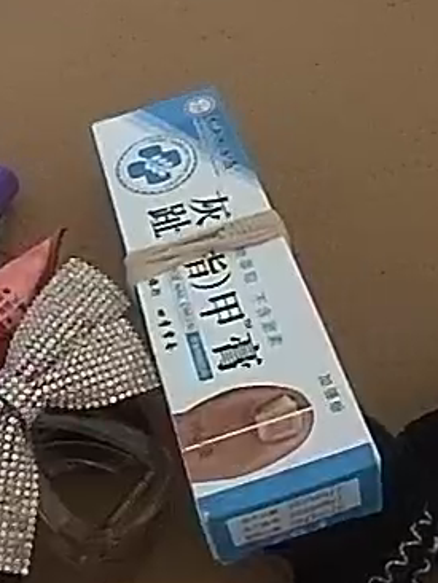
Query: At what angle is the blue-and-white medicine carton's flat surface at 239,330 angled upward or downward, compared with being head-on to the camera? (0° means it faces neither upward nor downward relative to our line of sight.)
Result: up by 38 degrees
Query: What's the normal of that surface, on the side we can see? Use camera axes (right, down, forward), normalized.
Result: (-0.17, -0.64, -0.75)
